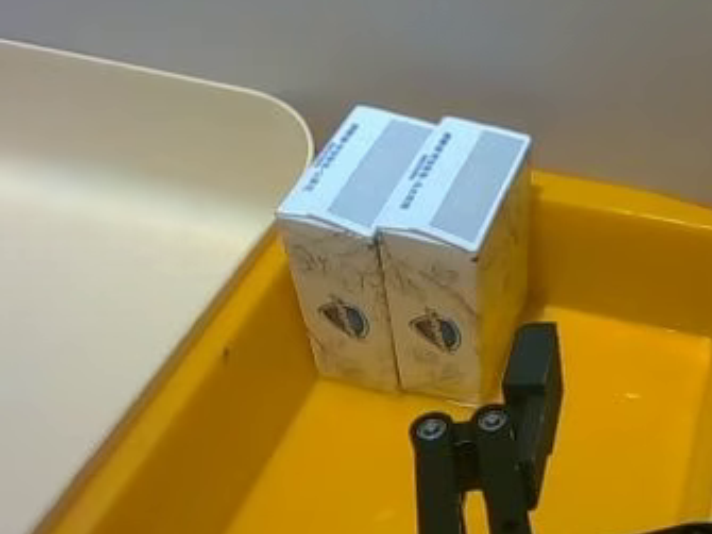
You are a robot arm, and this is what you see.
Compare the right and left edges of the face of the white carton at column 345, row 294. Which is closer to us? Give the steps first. Normal (right, down, forward): (-0.40, 0.73, -0.56)
Result: The right edge
